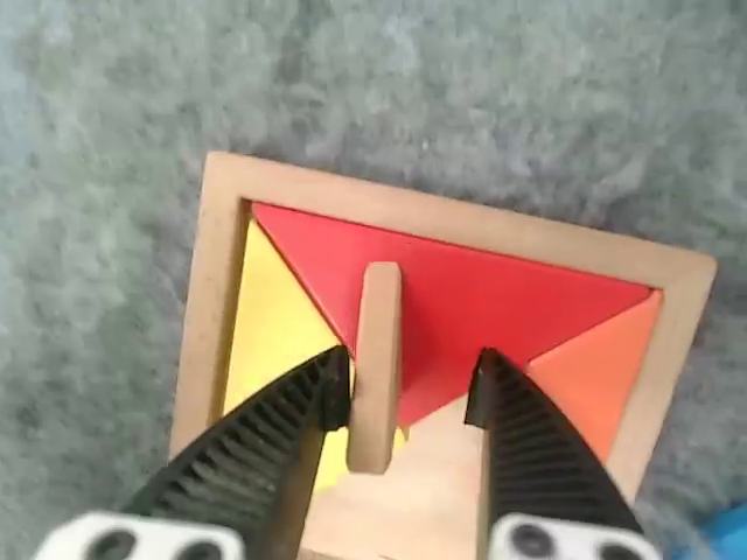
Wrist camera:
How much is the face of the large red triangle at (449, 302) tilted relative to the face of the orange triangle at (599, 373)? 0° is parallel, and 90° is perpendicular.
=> 1°
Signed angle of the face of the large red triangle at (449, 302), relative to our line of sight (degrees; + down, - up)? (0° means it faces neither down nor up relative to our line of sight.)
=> 16
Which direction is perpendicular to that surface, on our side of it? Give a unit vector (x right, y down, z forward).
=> [-0.12, 0.24, -0.96]
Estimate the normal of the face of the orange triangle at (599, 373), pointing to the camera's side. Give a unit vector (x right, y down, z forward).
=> [-0.12, 0.22, -0.97]
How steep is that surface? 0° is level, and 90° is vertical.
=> 1°
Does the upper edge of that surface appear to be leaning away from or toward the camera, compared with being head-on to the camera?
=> toward
